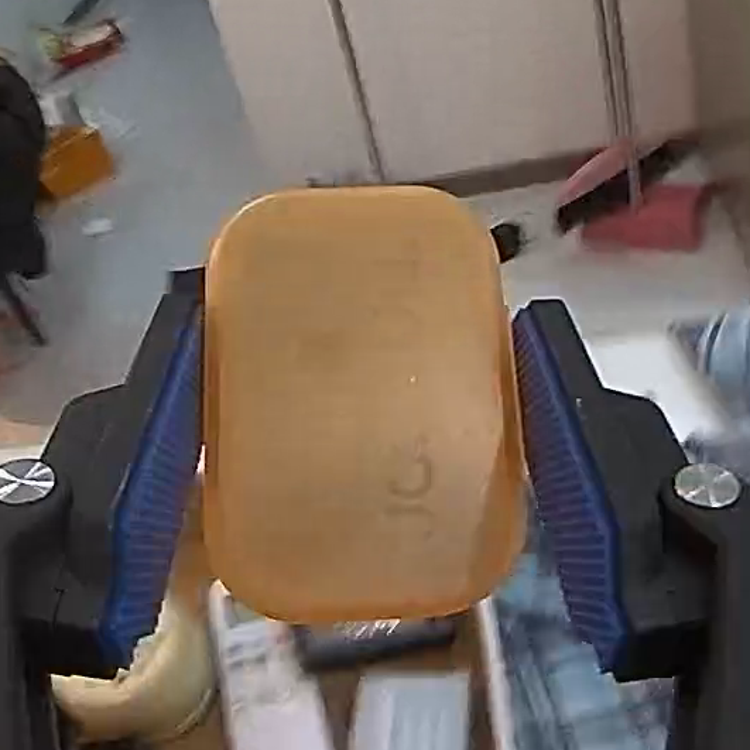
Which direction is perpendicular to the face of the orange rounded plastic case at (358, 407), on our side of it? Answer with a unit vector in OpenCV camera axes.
x=0.03, y=-0.06, z=-1.00
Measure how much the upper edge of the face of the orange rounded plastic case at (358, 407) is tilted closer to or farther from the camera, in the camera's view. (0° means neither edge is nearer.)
farther from the camera by 1°
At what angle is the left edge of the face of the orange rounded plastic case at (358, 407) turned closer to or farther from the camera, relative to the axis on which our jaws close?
0°
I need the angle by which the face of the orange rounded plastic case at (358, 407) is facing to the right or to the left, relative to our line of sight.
0°
